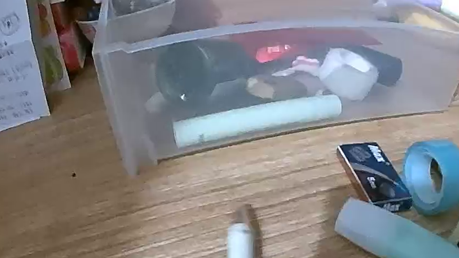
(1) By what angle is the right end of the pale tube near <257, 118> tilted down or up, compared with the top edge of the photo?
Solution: Up by 12 deg
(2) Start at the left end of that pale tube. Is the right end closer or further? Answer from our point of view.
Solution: Further
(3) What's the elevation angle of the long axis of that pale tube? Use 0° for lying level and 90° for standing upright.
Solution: 1 deg
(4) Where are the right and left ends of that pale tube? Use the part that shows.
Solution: <341, 103> and <174, 138>
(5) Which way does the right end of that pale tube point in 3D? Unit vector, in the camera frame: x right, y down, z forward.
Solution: (0.95, -0.22, 0.23)
